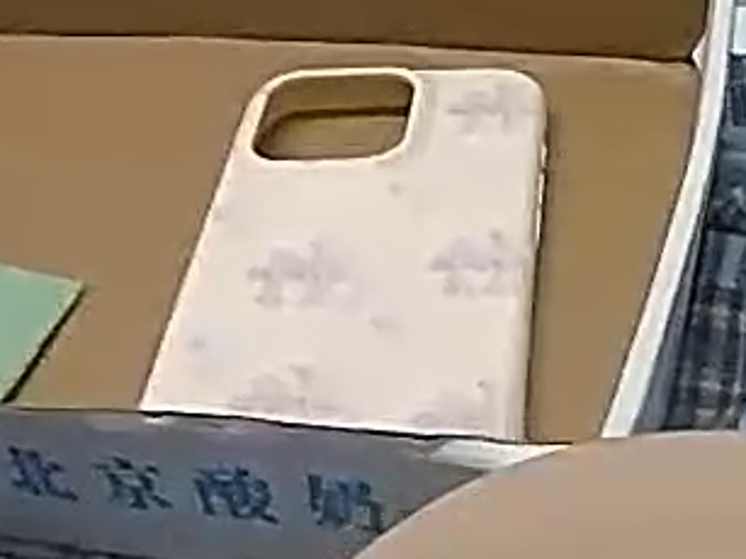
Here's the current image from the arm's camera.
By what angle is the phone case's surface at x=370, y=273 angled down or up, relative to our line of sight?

up by 52°

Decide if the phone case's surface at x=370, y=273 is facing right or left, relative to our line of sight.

left

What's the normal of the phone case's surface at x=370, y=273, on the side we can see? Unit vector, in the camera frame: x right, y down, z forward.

[-0.11, -0.78, -0.62]

